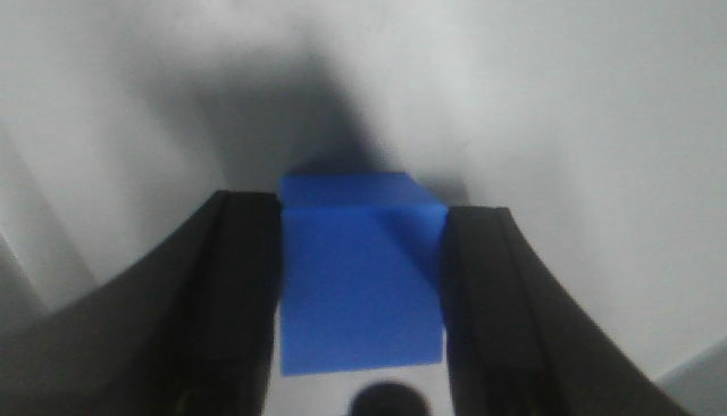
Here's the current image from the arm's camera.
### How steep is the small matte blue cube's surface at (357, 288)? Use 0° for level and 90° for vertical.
4 degrees

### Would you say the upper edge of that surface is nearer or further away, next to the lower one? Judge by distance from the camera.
nearer

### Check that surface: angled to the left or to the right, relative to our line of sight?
to the right

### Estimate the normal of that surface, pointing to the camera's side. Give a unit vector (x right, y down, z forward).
[0.15, 0.30, -0.94]

